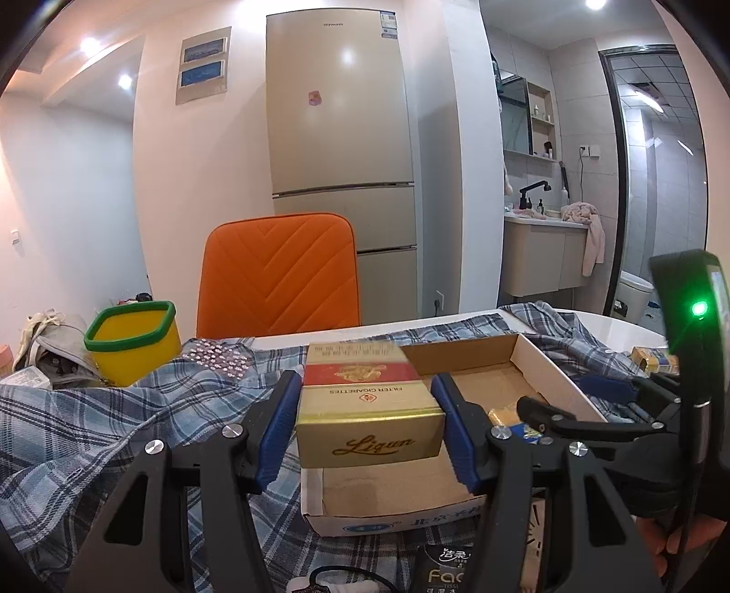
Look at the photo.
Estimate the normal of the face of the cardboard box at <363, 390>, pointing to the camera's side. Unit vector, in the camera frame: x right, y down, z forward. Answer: x=0.01, y=-0.98, z=-0.22
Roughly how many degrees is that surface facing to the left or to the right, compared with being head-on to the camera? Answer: 1 degree right
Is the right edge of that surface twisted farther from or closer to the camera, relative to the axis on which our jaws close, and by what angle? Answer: 0 degrees
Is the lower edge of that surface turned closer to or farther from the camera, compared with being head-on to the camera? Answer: closer
